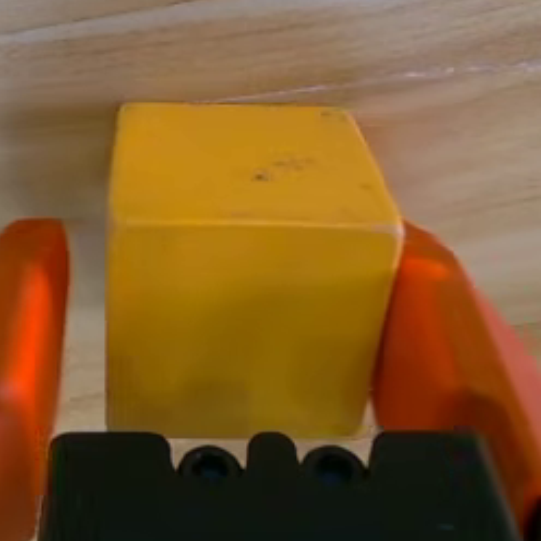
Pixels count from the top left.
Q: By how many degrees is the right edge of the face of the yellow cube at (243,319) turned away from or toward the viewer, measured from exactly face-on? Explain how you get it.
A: Normal (right, down, forward): [0.07, 0.56, -0.83]
Result: 3 deg away
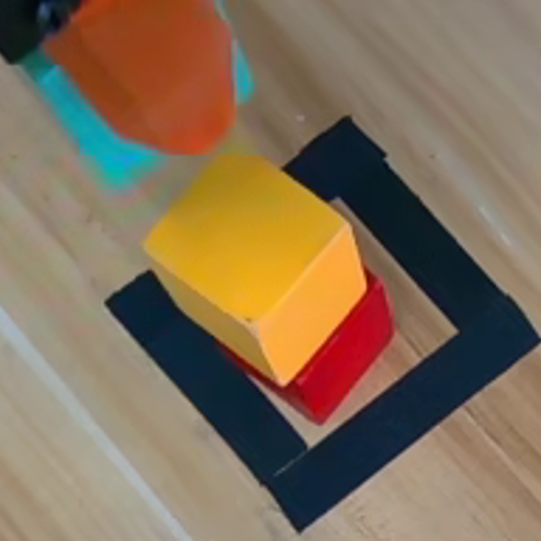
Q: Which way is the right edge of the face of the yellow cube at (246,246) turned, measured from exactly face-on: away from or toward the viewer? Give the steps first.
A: Normal (right, down, forward): [-0.21, -0.43, -0.88]
Result: Toward
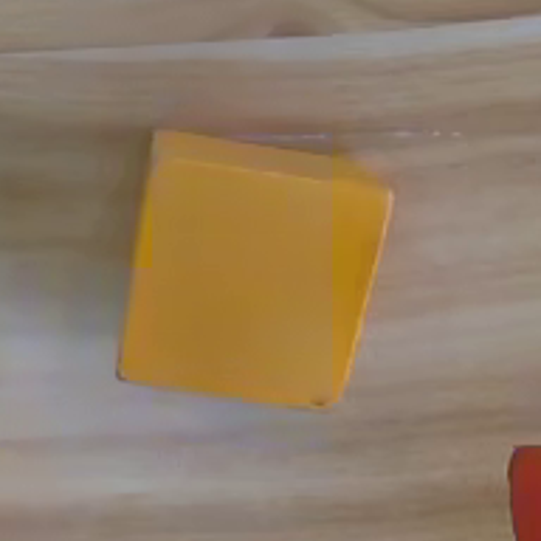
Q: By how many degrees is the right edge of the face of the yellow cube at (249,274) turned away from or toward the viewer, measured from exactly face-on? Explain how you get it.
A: Normal (right, down, forward): [0.09, 0.21, -0.97]
Result: 4 deg away
